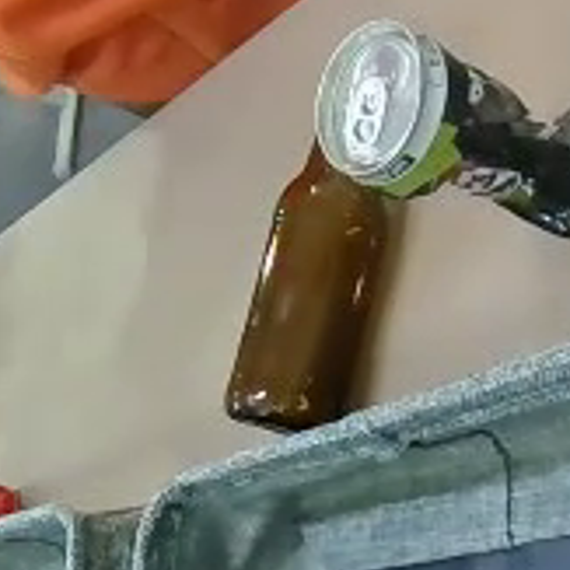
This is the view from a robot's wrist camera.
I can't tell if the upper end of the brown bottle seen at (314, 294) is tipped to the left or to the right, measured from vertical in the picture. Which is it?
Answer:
to the right
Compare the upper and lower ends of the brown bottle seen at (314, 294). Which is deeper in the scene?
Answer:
the upper end
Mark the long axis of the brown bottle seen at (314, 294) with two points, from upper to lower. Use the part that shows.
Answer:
(345, 156) and (280, 430)
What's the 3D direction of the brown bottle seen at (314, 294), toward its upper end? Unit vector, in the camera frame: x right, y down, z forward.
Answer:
(0.23, -0.95, 0.18)
